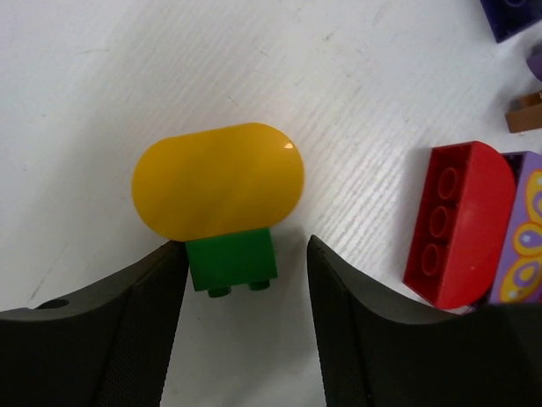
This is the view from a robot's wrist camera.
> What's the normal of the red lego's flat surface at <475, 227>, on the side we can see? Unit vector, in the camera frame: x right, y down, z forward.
[-0.01, 0.07, -1.00]
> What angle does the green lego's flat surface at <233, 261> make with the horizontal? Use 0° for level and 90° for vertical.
2°
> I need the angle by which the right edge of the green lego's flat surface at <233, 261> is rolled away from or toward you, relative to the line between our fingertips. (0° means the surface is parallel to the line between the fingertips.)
toward me by 1°
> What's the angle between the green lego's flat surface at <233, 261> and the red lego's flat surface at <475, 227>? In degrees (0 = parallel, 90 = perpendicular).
3°
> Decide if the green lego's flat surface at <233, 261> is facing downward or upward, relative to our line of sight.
downward
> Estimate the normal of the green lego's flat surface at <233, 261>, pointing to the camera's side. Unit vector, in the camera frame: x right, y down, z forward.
[0.01, 0.12, -0.99]
